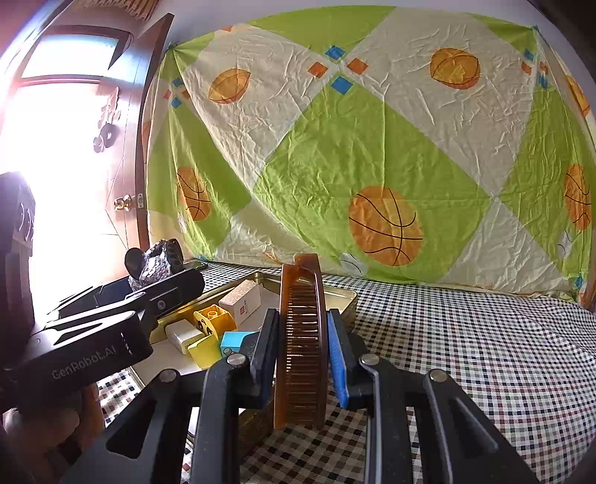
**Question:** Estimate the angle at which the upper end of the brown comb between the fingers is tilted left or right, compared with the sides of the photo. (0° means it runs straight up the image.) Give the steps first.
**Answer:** Ends: upper x=303, y=253; lower x=302, y=430
Result: 0°

